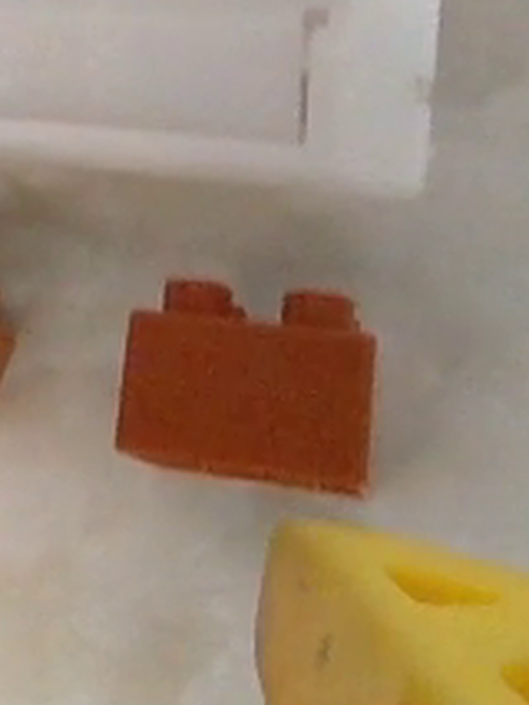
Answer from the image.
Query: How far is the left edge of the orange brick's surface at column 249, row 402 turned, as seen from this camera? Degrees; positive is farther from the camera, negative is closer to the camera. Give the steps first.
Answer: Normal (right, down, forward): [-0.10, -0.13, -0.99]
Result: 6
